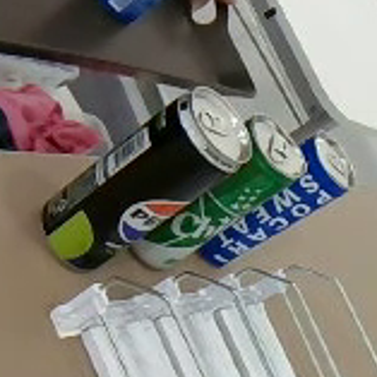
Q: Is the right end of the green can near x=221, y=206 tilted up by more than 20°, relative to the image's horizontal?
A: Yes
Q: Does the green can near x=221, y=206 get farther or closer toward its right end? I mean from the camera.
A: Closer
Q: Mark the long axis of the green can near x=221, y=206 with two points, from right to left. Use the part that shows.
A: x=300, y=148 and x=144, y=265
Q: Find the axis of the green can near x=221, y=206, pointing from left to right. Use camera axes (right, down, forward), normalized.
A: (0.67, -0.53, -0.52)
